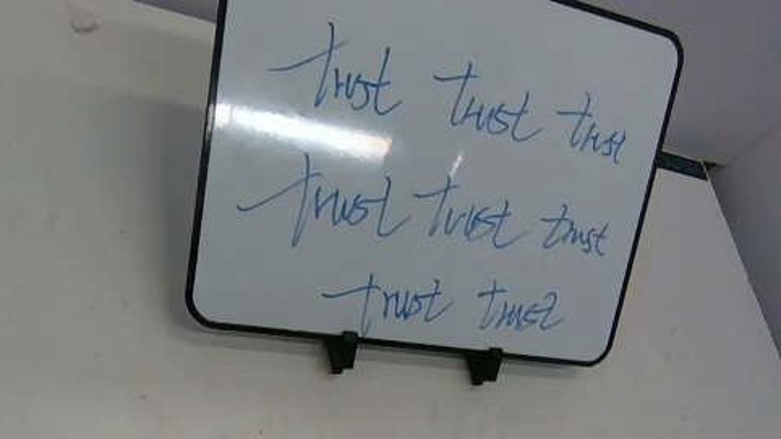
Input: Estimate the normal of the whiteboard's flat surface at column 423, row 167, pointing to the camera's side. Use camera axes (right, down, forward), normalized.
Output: (0.47, 0.01, -0.88)
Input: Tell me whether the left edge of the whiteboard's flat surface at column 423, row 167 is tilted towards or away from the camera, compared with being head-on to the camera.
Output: Towards.
